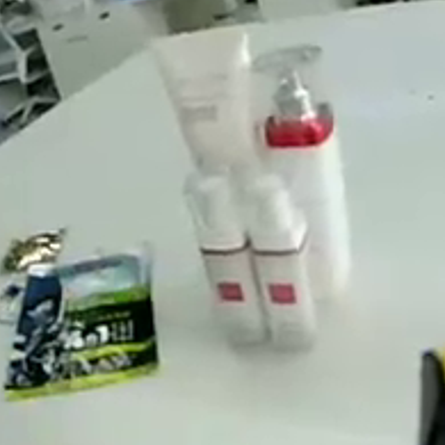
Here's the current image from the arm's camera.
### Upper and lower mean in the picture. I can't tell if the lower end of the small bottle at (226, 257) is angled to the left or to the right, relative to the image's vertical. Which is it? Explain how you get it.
Ends: lower (248, 344); upper (204, 171)
Result: Right.

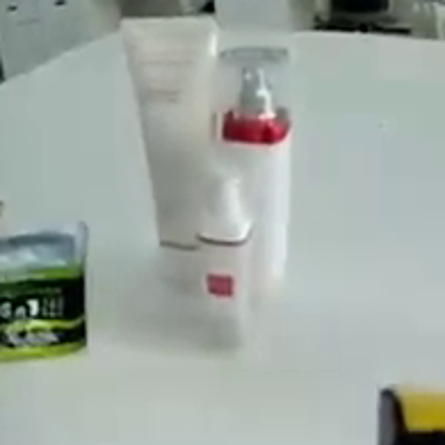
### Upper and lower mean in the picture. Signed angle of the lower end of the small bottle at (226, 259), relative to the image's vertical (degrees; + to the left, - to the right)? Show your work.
Ends: lower (226, 345); upper (224, 171)
Result: -1

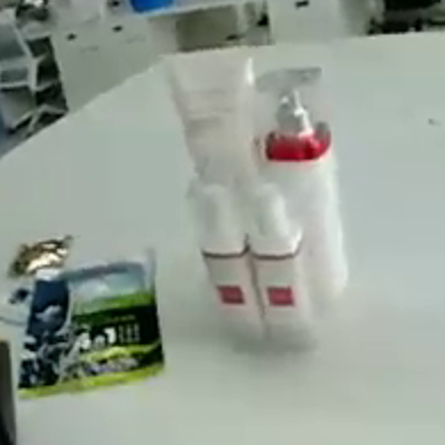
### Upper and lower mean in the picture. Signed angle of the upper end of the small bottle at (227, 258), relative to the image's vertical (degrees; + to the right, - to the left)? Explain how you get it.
Ends: upper (207, 178); lower (248, 338)
Result: -14

